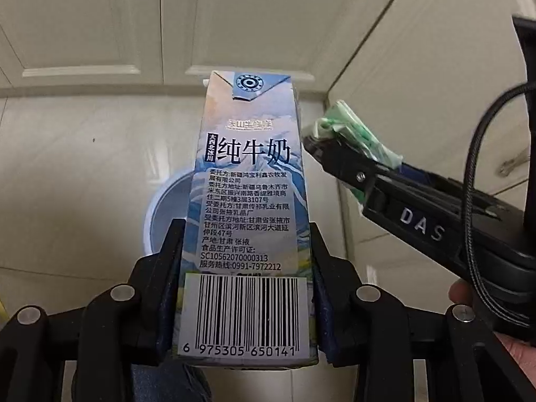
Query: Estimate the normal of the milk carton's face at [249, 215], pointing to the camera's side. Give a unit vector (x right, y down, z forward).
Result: [0.11, -0.54, -0.84]
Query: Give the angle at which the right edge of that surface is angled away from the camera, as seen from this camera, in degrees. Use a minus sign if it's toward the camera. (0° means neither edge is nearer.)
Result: 4
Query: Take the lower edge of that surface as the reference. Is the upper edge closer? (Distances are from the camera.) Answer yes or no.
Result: no
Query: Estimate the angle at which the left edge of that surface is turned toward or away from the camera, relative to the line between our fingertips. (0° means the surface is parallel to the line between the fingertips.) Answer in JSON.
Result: {"direction": "toward", "degrees": 2}
